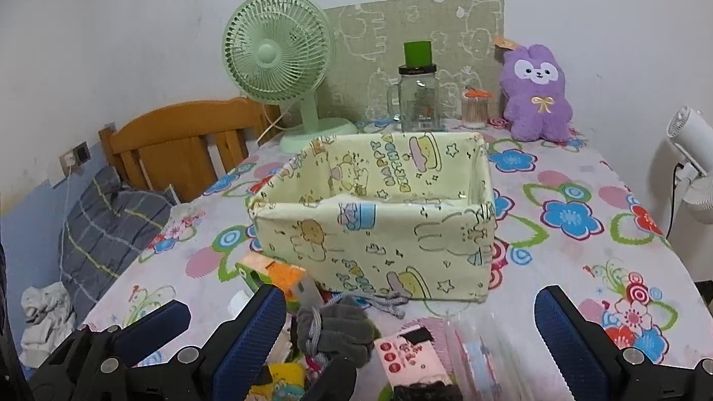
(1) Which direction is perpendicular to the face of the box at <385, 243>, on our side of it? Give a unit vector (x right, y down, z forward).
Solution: [-0.25, 0.53, -0.81]
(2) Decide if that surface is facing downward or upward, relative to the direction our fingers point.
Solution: downward
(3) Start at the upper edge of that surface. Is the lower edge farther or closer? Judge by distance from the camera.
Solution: farther
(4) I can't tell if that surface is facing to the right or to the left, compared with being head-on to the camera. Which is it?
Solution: to the left
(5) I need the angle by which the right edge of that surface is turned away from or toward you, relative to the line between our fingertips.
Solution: toward me by 6 deg
